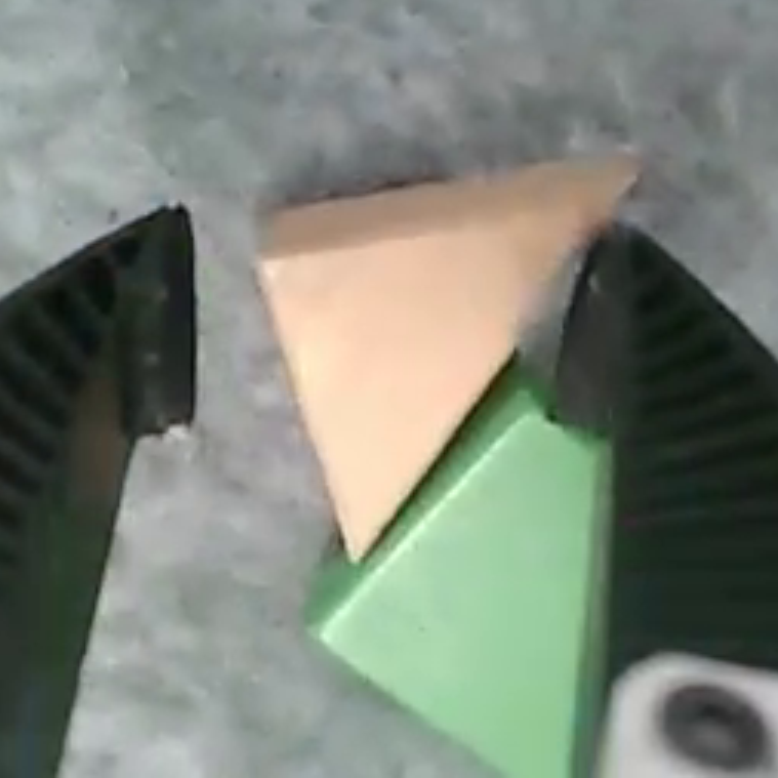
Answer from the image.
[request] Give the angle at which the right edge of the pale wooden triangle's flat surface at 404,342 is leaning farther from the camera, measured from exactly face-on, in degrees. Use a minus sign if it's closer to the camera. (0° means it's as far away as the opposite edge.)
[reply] 5
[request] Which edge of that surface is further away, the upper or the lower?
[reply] Lower
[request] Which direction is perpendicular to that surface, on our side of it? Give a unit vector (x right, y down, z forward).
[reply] [0.07, 0.52, -0.85]
